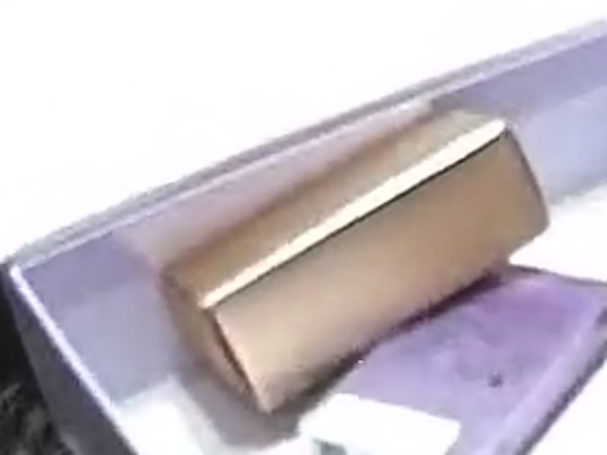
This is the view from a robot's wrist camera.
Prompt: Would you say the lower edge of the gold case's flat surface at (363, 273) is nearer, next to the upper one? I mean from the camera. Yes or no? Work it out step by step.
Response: Normal (right, down, forward): x=0.34, y=0.11, z=-0.93
Result: no

